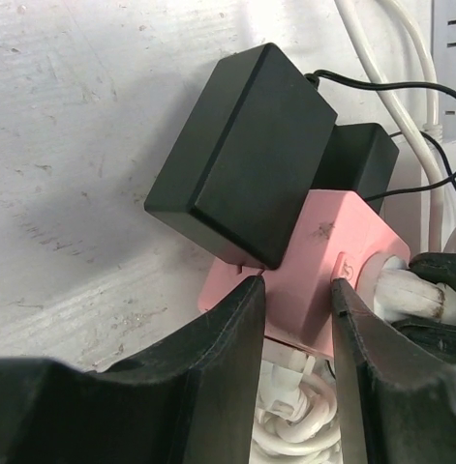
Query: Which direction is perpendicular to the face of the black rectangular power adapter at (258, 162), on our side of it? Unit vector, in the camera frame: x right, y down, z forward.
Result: x=0.55, y=0.00, z=-0.84
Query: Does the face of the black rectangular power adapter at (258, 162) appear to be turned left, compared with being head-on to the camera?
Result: Nope.
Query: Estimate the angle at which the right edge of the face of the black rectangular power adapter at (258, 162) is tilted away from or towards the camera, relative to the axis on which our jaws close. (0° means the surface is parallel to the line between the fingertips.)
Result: Away by 45 degrees.
